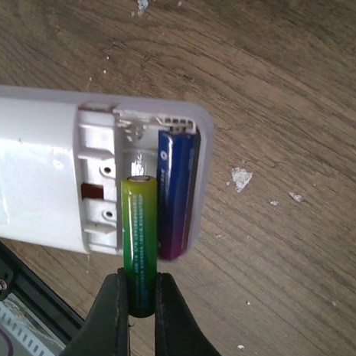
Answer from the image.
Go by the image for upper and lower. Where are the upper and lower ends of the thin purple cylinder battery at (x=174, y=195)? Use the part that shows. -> (x=177, y=131) and (x=170, y=259)
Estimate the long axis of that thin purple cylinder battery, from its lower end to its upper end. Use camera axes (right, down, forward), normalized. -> x=0.05, y=-0.91, z=-0.41
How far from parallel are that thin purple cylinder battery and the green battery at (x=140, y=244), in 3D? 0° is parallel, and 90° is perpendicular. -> 5 degrees.
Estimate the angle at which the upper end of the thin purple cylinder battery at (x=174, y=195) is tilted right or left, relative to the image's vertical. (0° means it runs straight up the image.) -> Right by 3 degrees.
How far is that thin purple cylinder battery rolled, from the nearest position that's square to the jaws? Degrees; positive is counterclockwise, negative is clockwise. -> -1
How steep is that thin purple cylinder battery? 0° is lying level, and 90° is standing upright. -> 9 degrees.
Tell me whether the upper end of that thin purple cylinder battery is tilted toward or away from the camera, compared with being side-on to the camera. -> Toward.
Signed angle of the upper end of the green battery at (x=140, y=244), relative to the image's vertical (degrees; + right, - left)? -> -2
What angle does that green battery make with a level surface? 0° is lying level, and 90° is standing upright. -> 5 degrees.
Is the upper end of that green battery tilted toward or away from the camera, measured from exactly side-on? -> Toward.
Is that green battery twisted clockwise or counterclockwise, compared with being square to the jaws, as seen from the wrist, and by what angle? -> Counterclockwise by 1 degree.
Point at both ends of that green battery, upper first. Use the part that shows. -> (x=138, y=176) and (x=142, y=317)
